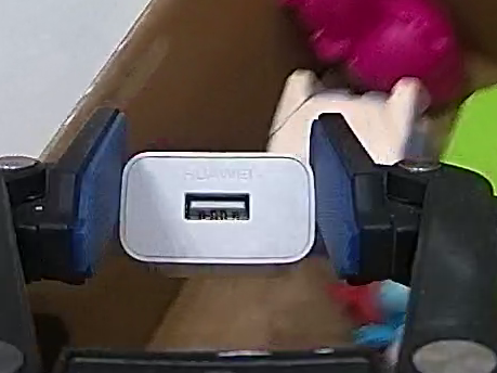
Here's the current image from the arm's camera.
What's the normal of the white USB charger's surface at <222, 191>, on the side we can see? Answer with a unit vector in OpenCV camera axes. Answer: x=0.05, y=0.08, z=-1.00
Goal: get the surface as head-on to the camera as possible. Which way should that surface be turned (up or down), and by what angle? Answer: turn it up by 5 degrees
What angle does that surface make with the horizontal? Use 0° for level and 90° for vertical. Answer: 40 degrees
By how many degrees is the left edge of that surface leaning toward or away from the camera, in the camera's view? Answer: toward by 1 degree
